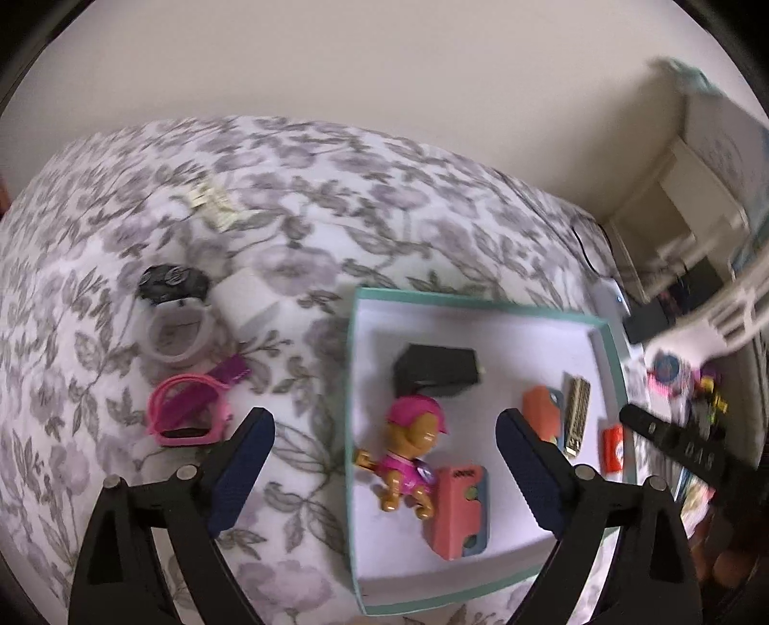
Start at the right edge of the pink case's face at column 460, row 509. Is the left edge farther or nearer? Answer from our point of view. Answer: Nearer
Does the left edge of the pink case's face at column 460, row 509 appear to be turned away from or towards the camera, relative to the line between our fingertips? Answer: Towards
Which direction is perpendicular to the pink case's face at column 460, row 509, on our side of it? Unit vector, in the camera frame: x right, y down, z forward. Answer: x=0.27, y=-0.46, z=-0.85
